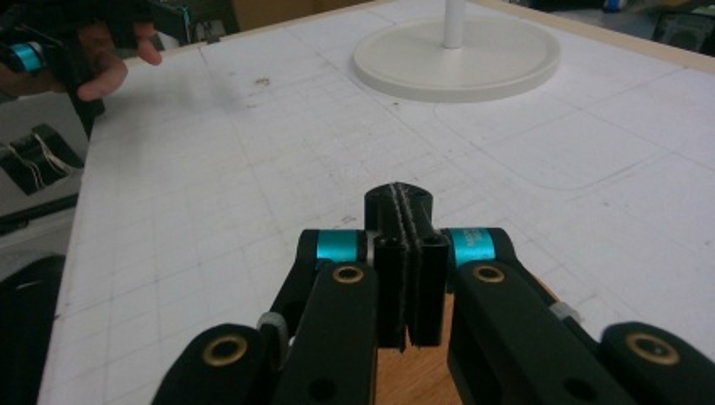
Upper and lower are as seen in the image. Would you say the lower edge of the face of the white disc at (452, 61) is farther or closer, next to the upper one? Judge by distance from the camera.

closer

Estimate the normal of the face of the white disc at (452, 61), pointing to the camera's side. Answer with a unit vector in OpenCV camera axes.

x=-0.10, y=-0.74, z=-0.66

